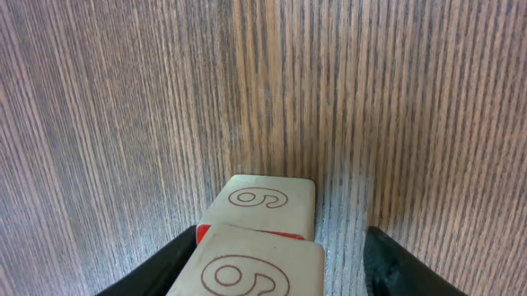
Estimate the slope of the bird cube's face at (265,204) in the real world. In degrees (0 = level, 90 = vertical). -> 88 degrees.
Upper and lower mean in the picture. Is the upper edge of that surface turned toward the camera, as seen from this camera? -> No.
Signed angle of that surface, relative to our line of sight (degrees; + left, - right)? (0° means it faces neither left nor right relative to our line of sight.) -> 2
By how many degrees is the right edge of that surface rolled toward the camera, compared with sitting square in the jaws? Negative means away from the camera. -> -1
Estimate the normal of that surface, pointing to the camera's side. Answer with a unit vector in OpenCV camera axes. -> (-0.01, -0.92, -0.39)
